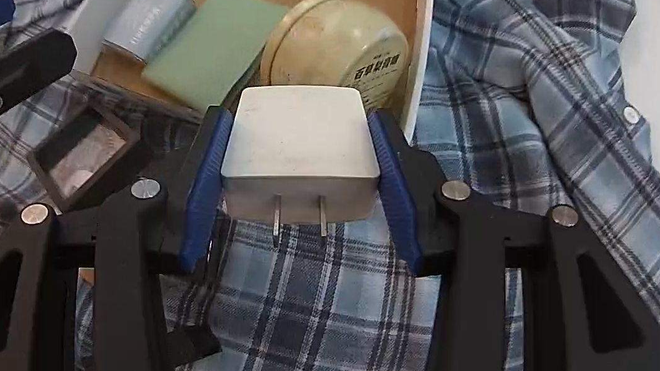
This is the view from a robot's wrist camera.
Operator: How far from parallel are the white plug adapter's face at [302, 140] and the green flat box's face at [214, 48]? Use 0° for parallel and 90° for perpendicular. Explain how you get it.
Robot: Normal (right, down, forward): (0.04, -0.62, -0.78)
Other normal: (-0.07, -0.31, -0.95)
Result: 21°
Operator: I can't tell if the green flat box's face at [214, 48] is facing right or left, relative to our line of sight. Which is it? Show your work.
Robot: Normal (right, down, forward): (-0.07, -0.31, -0.95)
Result: left
